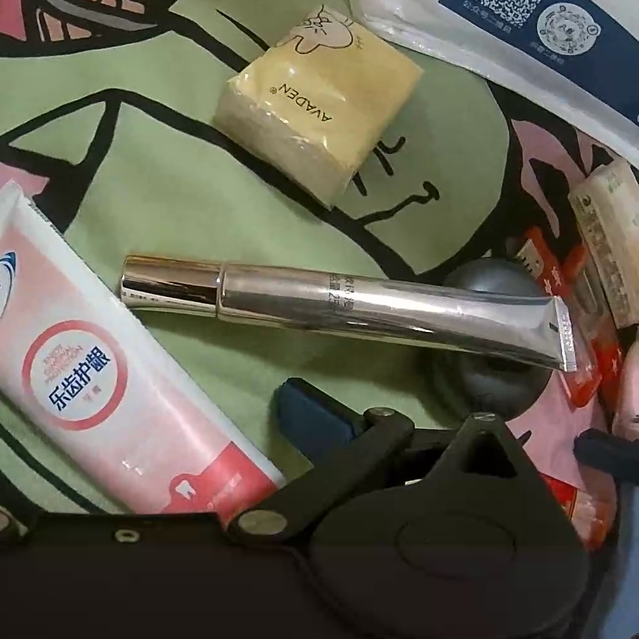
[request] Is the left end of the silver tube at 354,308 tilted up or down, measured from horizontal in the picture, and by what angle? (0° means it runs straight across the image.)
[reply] 7 degrees up.
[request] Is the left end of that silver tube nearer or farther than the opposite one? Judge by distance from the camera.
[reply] Nearer.
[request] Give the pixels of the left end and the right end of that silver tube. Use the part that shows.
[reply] 121,278 and 580,335
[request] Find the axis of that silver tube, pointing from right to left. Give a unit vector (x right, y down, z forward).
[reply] (-0.97, -0.12, -0.19)
